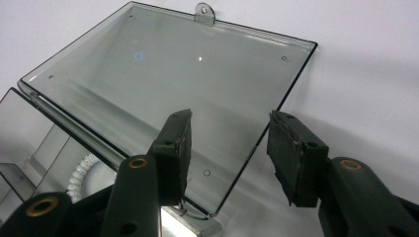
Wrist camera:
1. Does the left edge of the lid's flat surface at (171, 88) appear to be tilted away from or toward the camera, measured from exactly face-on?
away
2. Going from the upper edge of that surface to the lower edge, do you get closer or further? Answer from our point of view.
closer
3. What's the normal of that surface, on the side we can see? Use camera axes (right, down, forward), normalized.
x=-0.32, y=-0.31, z=-0.90
